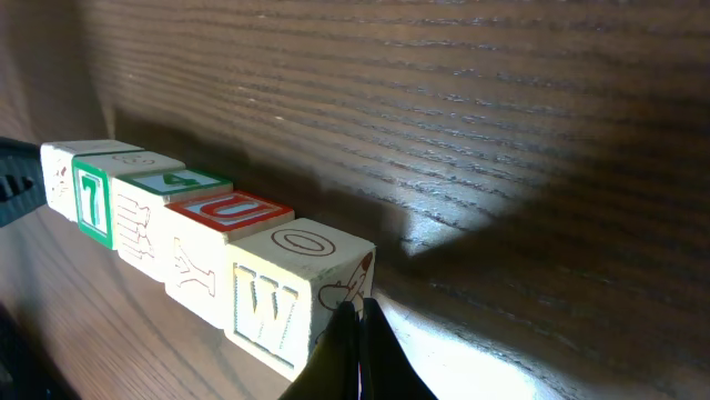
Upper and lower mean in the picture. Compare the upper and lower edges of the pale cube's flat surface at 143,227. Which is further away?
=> The lower edge
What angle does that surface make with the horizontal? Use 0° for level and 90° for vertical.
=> 3°
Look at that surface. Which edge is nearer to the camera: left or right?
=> The right edge
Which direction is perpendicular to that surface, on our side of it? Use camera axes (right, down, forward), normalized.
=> (-0.50, 0.16, -0.85)
